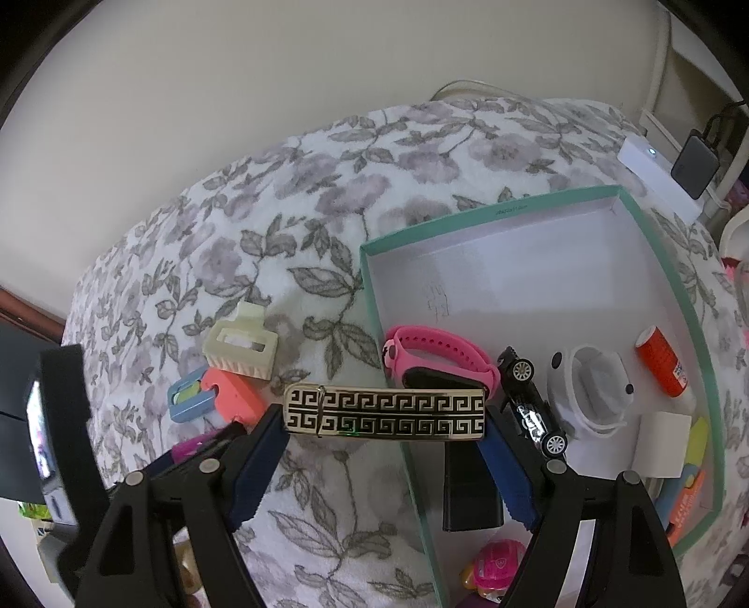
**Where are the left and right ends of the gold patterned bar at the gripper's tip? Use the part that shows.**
[282, 406] and [485, 416]

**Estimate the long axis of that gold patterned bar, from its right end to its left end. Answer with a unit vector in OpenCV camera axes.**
[-1.00, -0.03, 0.08]

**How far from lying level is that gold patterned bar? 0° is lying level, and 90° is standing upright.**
11 degrees

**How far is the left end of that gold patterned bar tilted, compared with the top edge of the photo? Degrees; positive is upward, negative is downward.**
3

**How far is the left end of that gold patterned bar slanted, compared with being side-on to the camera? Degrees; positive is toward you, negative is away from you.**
-2

